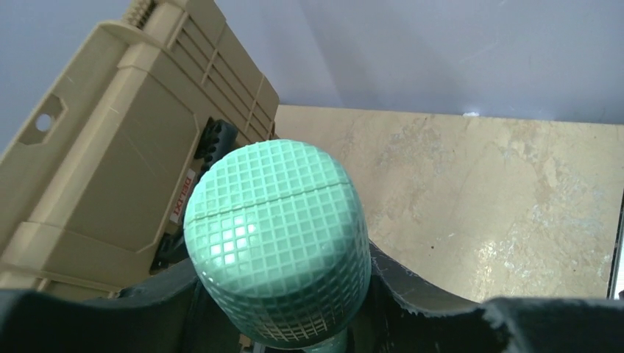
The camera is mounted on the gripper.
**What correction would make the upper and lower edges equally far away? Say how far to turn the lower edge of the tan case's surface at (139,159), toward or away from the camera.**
turn it 4 degrees away from the camera

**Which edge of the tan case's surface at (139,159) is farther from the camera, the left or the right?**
the right edge

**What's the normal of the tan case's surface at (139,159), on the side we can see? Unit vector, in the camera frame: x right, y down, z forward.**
x=0.91, y=-0.03, z=-0.42

